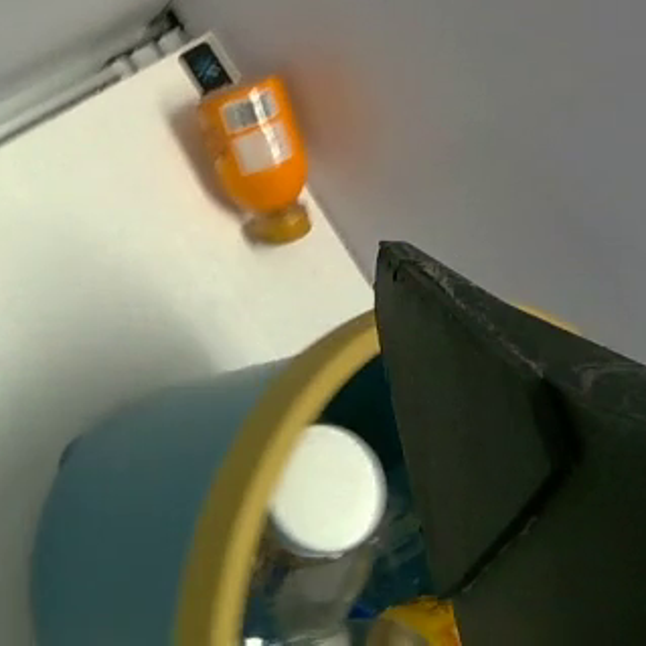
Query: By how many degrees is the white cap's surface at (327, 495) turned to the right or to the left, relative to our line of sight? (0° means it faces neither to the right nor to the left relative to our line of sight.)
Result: To the right by 12 degrees
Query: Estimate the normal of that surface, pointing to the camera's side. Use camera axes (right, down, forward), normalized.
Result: x=0.21, y=-0.27, z=-0.94
